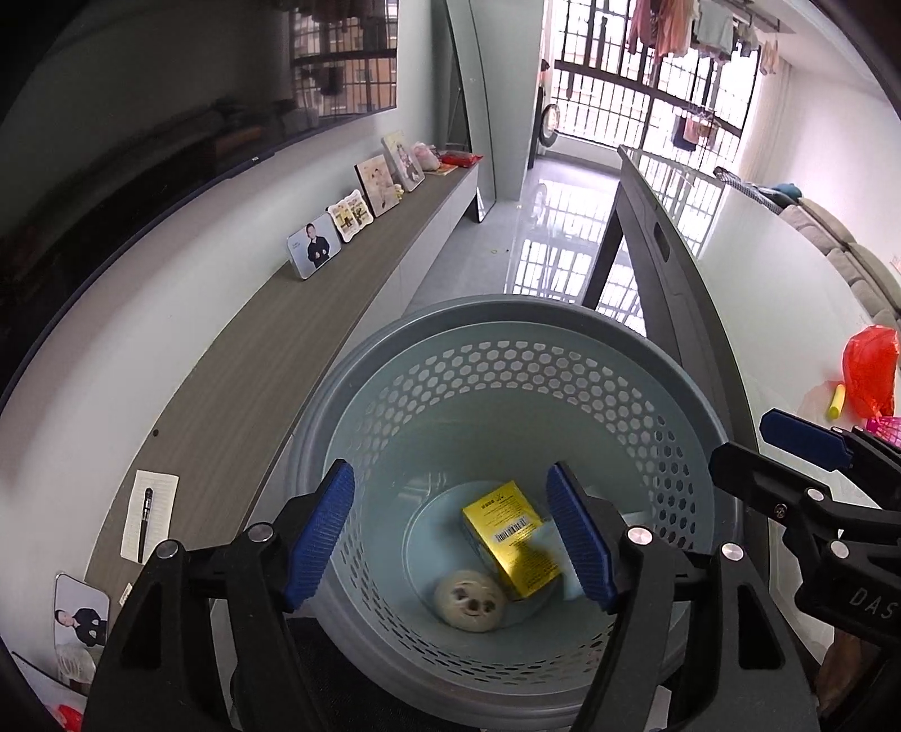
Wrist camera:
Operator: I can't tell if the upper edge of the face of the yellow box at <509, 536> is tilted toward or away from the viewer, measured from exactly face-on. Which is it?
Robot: Away from the viewer.
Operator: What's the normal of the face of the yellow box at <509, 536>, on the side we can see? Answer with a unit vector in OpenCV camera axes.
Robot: (0.06, -0.62, -0.78)
